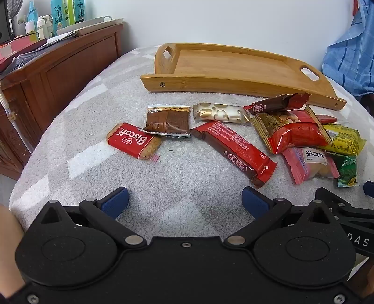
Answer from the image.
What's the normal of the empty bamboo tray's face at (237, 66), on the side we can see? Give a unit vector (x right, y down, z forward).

x=0.01, y=-0.68, z=-0.73

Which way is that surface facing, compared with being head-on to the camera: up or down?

up

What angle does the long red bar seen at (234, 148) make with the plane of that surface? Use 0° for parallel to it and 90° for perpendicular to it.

4°

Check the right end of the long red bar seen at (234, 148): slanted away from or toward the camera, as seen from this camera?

toward

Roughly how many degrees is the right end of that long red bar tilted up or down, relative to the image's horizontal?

38° down

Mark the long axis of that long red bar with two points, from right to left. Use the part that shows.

(270, 177) and (196, 120)

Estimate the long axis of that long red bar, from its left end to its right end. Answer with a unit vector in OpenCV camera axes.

x=0.66, y=0.59, z=-0.46

